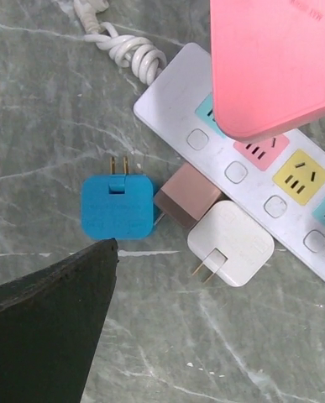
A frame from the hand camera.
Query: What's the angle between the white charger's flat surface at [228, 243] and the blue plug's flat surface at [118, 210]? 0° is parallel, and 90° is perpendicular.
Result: 2 deg
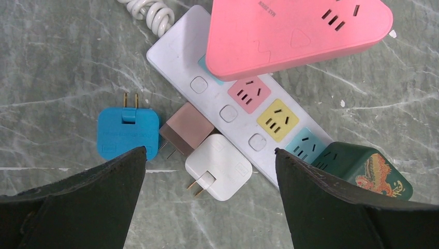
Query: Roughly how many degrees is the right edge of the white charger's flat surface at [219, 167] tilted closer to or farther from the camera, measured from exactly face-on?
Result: farther by 3 deg
